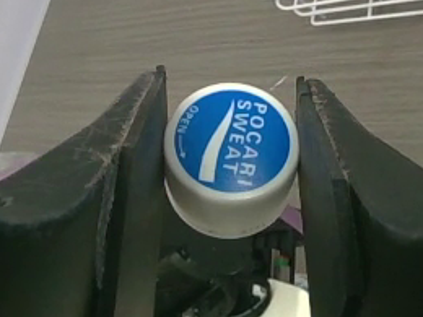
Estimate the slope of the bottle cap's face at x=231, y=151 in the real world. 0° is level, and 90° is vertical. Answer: 42 deg
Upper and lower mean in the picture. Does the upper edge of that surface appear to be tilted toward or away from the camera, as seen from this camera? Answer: away
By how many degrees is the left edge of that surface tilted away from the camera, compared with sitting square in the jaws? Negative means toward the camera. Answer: -8
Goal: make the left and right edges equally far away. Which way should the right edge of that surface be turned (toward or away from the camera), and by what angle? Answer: turn it toward the camera by 8 deg
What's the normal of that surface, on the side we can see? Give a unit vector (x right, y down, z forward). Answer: x=0.09, y=-0.47, z=-0.88
